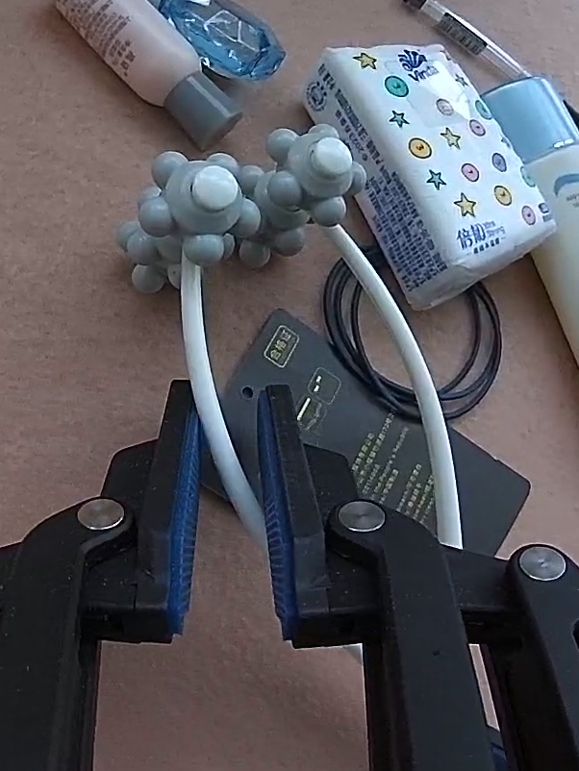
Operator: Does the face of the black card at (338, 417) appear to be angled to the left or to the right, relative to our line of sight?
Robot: To the right
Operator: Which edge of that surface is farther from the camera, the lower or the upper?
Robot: The upper edge
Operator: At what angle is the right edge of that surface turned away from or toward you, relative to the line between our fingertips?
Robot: 19 degrees away from me
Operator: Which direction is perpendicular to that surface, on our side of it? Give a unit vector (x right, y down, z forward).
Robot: (0.43, -0.19, -0.88)
